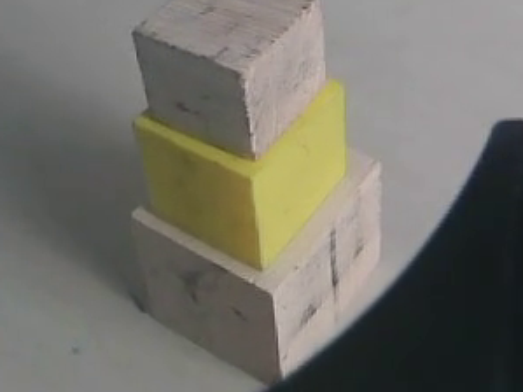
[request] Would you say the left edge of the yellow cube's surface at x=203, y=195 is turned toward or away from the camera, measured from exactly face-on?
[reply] Away from the camera.
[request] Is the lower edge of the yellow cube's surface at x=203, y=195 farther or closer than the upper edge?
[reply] Farther.
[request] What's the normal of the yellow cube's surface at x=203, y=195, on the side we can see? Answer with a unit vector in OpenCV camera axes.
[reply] [-0.59, 0.65, -0.47]
